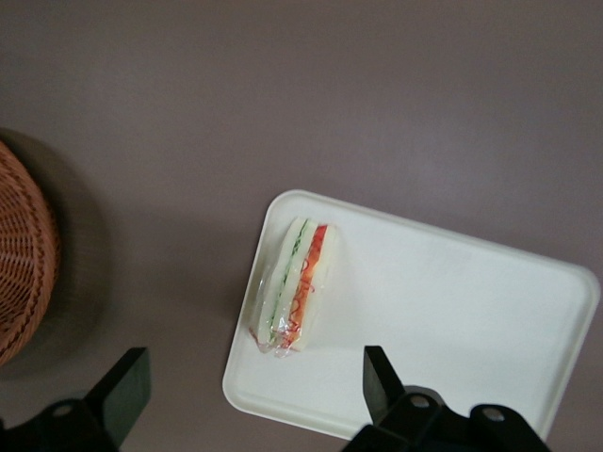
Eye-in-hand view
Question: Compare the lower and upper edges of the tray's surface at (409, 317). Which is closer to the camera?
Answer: upper

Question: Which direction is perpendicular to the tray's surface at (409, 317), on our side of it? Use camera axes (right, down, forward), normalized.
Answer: x=-0.04, y=0.10, z=-0.99

